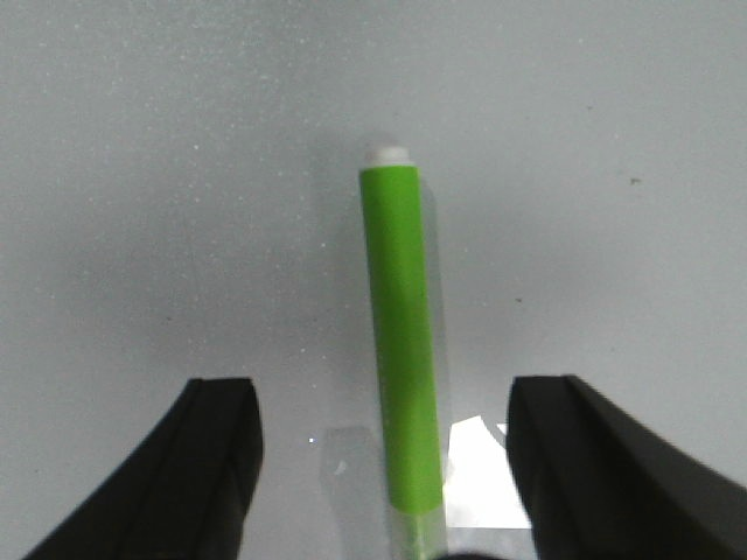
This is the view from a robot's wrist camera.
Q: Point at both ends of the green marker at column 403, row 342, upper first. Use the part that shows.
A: column 390, row 147 and column 418, row 559
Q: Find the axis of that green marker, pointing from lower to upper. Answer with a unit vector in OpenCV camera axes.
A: x=-0.07, y=-0.99, z=-0.09
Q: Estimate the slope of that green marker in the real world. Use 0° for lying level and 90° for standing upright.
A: 1°
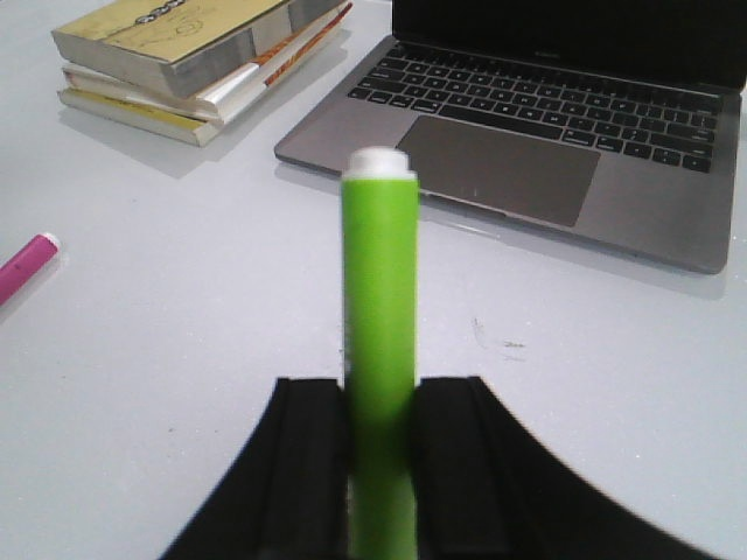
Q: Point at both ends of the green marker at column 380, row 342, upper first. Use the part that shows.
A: column 379, row 147 and column 380, row 559
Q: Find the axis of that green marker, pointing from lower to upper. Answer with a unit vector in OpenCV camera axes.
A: x=0.00, y=-0.98, z=-0.19
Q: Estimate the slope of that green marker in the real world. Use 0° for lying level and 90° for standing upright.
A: 51°
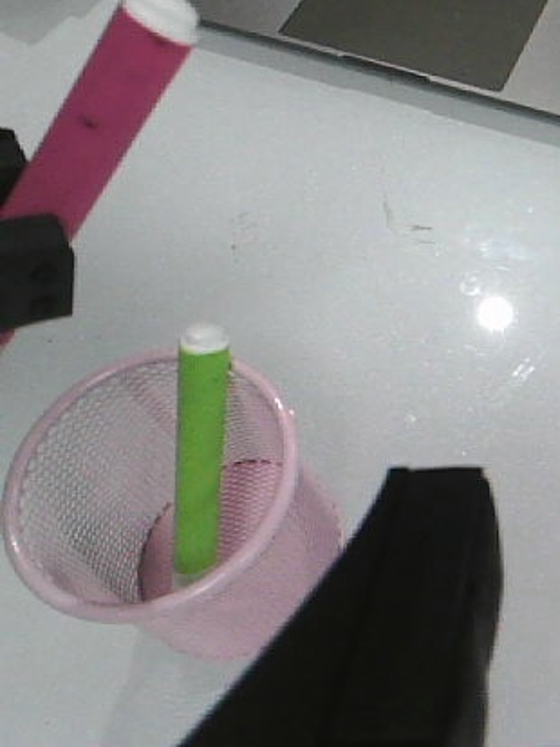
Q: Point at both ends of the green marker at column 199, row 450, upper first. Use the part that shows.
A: column 205, row 323 and column 193, row 584
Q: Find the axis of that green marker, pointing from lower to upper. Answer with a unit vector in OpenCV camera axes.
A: x=0.05, y=-0.87, z=-0.49
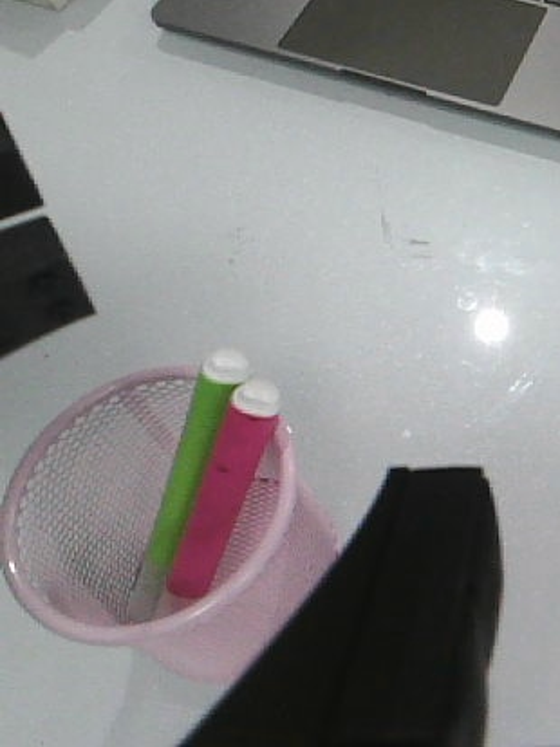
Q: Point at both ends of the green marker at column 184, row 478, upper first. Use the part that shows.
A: column 228, row 348 and column 138, row 621
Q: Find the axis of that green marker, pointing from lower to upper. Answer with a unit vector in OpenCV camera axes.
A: x=0.25, y=-0.76, z=-0.59
